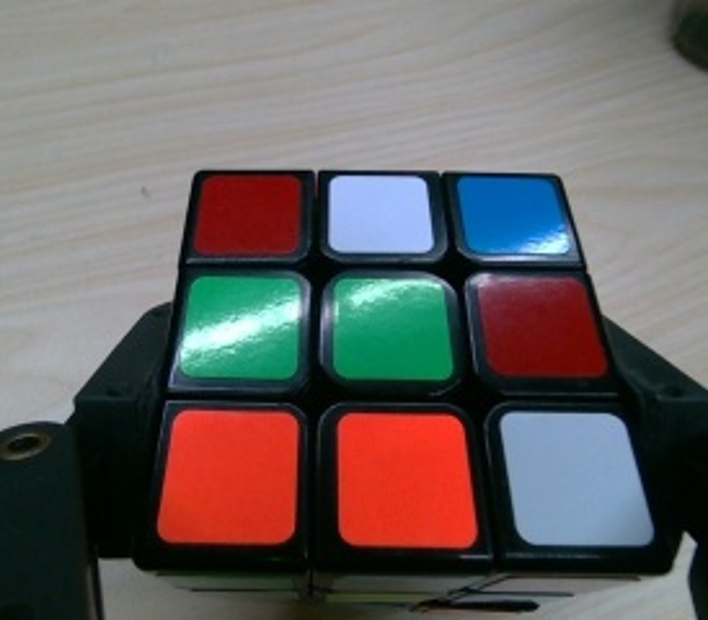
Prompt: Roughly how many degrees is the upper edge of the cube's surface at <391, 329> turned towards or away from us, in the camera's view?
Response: away from us by 29 degrees

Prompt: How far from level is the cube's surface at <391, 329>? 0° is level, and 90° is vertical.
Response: 3 degrees

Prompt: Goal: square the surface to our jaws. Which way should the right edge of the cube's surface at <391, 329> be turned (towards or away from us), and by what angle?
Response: 0 degrees

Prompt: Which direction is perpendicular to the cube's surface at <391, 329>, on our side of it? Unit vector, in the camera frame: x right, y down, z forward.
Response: (0.05, -0.50, -0.86)

